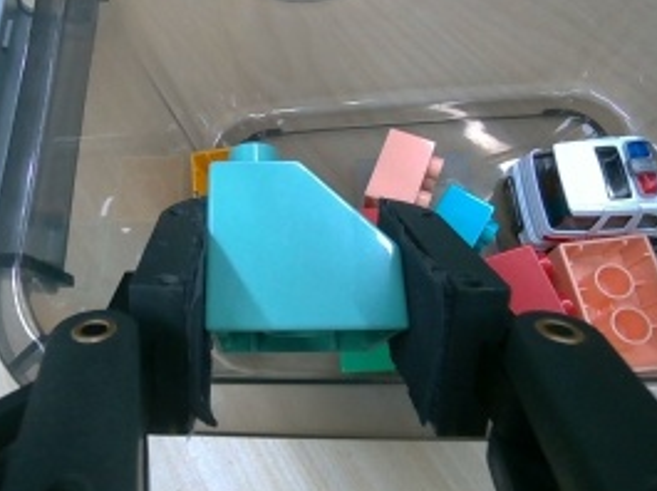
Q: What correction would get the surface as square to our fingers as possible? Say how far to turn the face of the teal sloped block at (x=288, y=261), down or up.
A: turn it down by 42 degrees
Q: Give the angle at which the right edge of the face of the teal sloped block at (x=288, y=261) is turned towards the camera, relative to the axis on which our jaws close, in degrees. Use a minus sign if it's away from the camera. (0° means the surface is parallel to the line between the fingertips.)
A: 2
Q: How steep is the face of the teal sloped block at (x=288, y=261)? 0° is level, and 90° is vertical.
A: 8 degrees
